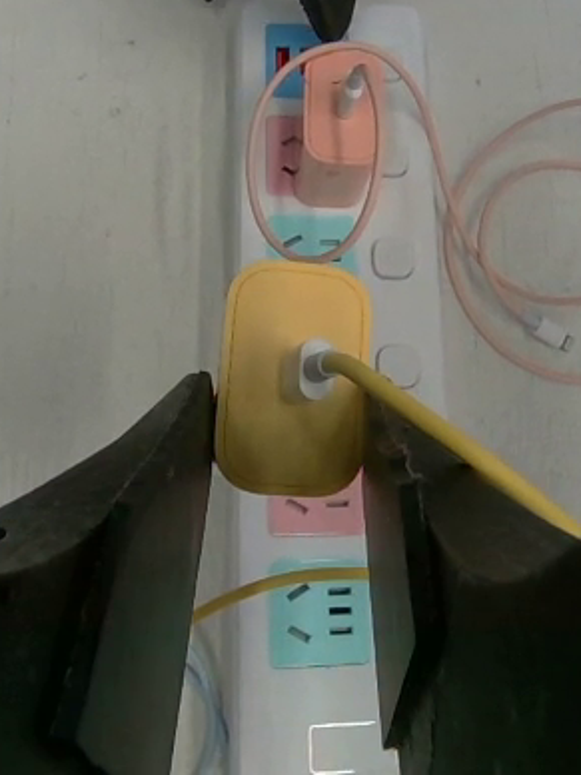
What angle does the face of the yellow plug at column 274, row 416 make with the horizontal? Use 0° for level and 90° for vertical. 5 degrees
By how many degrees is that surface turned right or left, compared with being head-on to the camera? 3 degrees right
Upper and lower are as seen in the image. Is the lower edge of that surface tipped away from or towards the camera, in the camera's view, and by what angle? 2 degrees towards
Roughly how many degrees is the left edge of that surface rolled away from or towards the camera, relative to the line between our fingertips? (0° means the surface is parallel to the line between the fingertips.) 6 degrees towards
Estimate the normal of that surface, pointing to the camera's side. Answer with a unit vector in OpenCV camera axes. (0.07, -0.07, -1.00)
